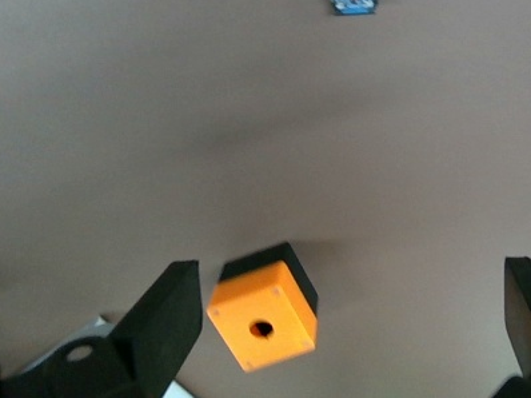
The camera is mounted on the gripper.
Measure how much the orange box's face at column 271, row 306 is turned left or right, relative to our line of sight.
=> 10° left.
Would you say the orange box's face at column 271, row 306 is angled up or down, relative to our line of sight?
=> Down.
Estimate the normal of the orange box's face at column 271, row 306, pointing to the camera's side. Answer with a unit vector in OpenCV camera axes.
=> [-0.16, 0.53, -0.84]
